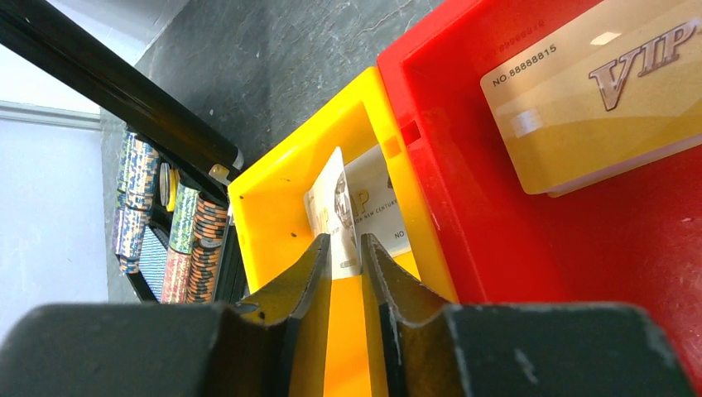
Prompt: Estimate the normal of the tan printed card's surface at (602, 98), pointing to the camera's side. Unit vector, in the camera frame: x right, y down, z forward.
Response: [-0.66, 0.01, -0.75]

